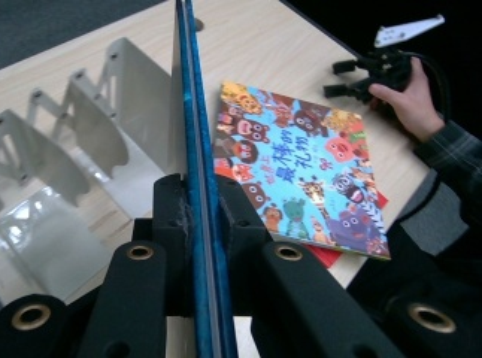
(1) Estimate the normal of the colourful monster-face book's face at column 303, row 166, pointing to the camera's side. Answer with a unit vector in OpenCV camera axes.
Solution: [0.34, -0.50, -0.79]
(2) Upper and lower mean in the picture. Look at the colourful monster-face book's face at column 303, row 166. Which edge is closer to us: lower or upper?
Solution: Lower.
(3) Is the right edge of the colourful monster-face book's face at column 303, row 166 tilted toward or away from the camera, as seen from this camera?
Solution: Away.
